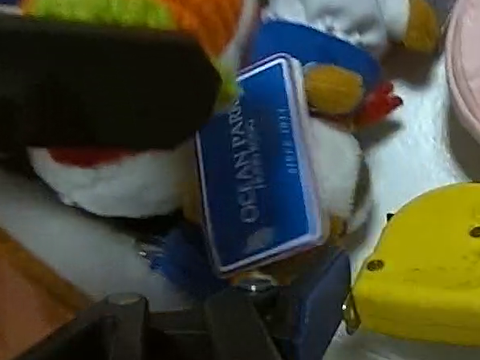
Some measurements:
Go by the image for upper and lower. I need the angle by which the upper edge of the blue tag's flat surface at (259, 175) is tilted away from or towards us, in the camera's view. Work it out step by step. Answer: Normal (right, down, forward): (-0.47, -0.28, -0.84)
Result: 19 deg away
